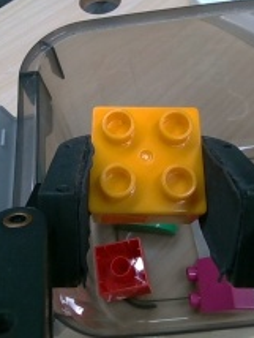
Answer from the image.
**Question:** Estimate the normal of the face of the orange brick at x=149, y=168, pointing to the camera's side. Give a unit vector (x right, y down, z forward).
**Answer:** [0.04, -0.40, -0.91]

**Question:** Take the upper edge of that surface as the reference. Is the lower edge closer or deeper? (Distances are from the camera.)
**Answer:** Closer

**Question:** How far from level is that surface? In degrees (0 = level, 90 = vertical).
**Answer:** 7°

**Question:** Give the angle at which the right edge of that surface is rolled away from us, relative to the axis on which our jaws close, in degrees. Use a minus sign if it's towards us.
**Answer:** 1

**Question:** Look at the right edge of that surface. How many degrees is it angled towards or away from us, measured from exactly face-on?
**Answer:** 6° away

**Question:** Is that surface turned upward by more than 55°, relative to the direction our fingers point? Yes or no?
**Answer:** No

